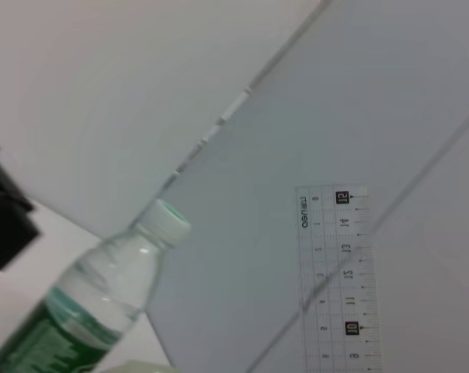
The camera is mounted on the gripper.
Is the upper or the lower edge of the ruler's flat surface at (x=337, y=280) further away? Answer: The upper edge.
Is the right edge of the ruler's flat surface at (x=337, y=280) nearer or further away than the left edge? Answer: Nearer.
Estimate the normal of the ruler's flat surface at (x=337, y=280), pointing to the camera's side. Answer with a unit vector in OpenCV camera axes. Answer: [-0.62, -0.52, -0.59]
